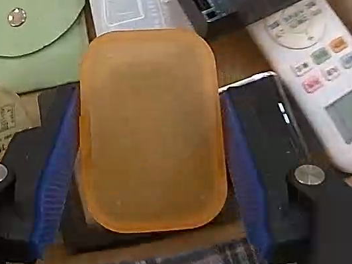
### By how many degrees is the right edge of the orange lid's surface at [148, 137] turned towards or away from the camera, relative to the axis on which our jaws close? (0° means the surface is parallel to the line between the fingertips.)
0 degrees

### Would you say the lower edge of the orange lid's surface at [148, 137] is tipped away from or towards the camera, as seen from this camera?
Away from the camera

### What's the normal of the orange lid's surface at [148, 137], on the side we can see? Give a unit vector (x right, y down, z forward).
(0.08, 0.18, -0.98)

